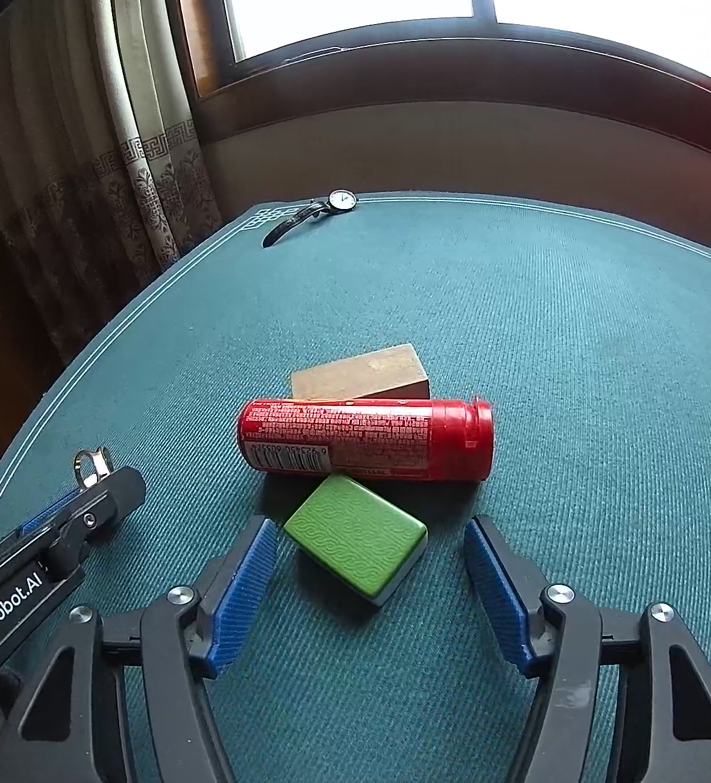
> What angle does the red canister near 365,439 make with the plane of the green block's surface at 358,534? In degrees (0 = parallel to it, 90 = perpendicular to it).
1°
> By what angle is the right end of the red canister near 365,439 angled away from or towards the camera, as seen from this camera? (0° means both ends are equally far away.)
towards the camera by 14°
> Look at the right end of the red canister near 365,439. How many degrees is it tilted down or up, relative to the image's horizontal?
down by 1°
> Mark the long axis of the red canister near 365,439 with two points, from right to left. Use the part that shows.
493,440 and 237,437
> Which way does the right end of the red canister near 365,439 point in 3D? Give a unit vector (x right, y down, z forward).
x=0.97, y=-0.02, z=-0.24
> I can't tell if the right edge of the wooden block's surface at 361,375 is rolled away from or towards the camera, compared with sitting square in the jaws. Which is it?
towards the camera
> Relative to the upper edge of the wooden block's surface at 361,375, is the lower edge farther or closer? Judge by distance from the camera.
closer
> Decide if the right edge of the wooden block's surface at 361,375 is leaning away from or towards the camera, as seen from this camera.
towards the camera
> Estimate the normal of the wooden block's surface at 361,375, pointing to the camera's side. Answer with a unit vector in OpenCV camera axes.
x=-0.18, y=-0.68, z=-0.71
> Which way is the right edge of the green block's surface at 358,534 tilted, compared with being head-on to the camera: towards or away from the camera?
towards the camera
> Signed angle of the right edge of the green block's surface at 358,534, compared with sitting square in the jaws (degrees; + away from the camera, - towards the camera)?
-7
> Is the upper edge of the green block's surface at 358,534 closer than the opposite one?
no
